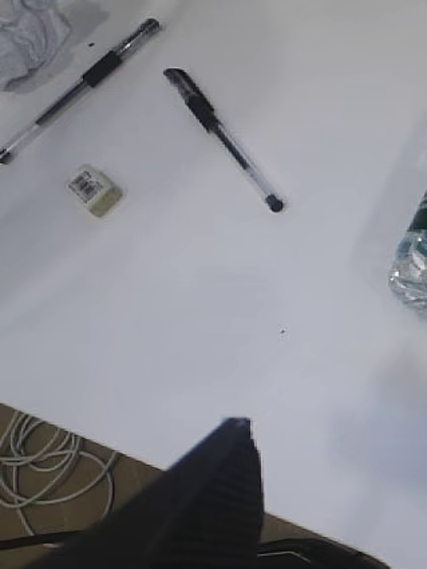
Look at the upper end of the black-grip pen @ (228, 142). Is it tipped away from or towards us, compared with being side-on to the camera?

Away

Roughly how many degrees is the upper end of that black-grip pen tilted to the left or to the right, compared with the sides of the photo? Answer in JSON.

{"direction": "left", "degrees": 38}

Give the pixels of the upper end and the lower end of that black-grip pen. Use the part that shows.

(169, 67) and (281, 209)

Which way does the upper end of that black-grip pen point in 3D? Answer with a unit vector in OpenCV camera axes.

[-0.47, -0.71, 0.53]

